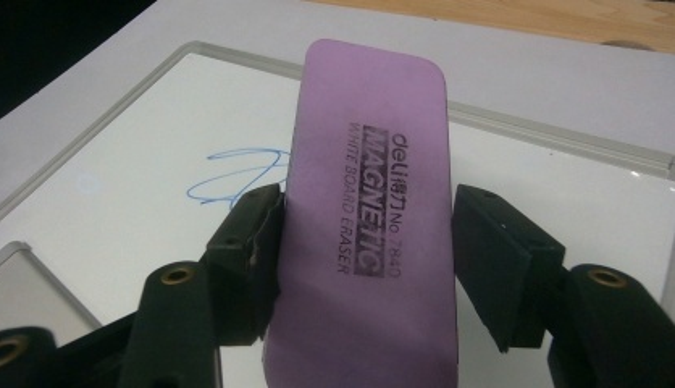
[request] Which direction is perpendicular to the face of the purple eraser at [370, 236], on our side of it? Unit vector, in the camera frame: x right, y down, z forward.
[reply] (0.07, -0.33, -0.94)
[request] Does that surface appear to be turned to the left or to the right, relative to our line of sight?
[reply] Right.
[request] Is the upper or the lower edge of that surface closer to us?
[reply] Lower.
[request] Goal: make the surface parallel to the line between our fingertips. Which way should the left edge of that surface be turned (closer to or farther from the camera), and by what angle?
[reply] Turn it 3° farther from the camera.
